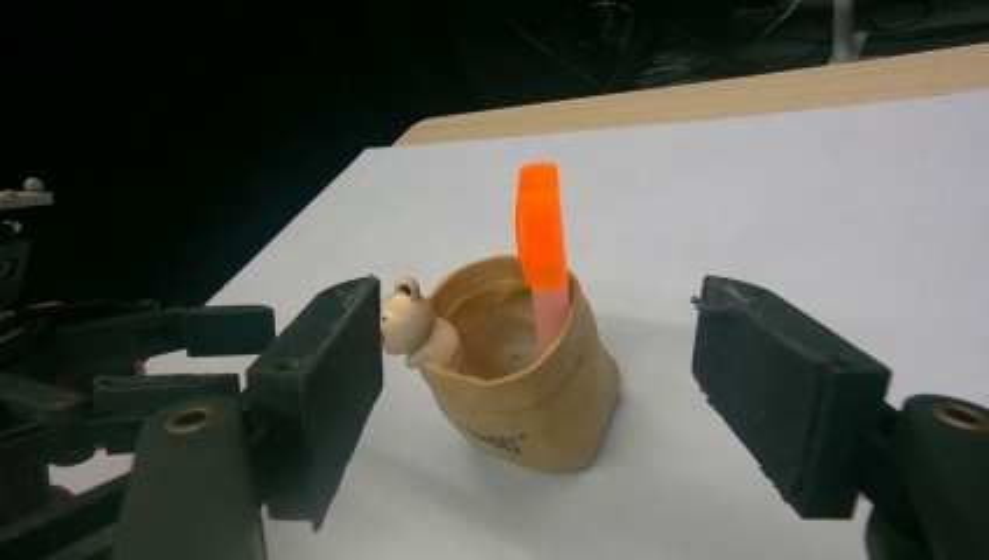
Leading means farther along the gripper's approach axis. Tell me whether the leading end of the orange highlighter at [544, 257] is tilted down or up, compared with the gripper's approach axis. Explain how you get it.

Ends: lower [555, 350]; upper [532, 163]
Axis, upper to lower (right, down, forward): x=0.16, y=0.81, z=0.56
Fingers: x=-0.01, y=-0.31, z=0.95
Result: Down

